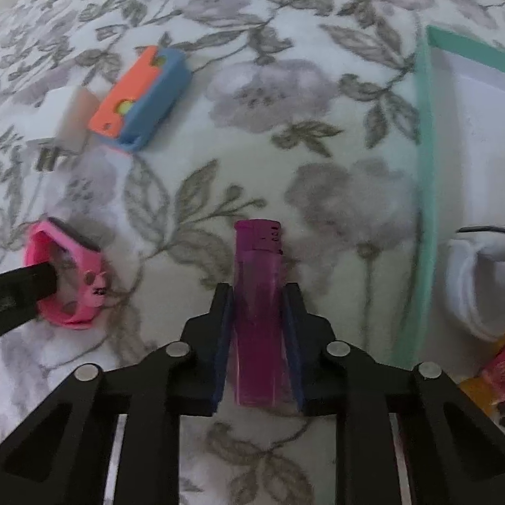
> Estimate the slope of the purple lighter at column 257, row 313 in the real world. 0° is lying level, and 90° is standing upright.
3°.
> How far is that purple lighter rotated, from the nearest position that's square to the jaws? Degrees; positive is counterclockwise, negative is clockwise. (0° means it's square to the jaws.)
1
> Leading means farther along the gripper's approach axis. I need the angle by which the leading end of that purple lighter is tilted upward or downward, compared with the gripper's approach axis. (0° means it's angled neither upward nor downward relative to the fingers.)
Upward by 59°.
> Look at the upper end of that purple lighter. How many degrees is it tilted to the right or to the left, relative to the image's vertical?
To the left by 1°.
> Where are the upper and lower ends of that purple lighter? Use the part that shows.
column 255, row 219 and column 259, row 406
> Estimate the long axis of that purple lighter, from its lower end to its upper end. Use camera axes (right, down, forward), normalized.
[-0.02, -0.99, 0.15]
